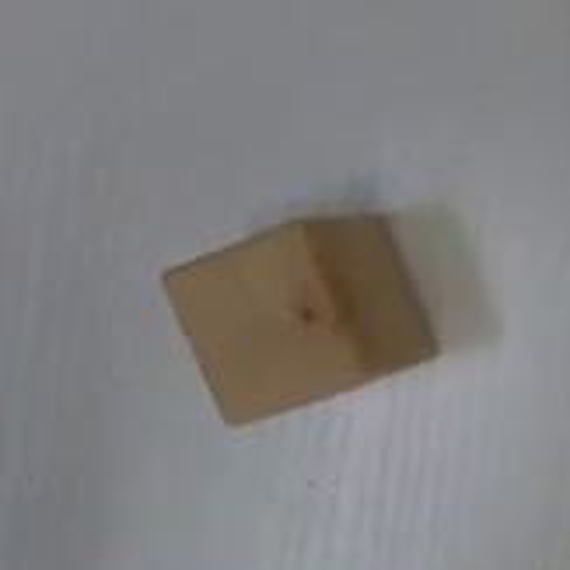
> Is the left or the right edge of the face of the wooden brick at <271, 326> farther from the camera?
left
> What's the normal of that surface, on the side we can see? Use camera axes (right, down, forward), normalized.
[-0.48, 0.08, -0.87]
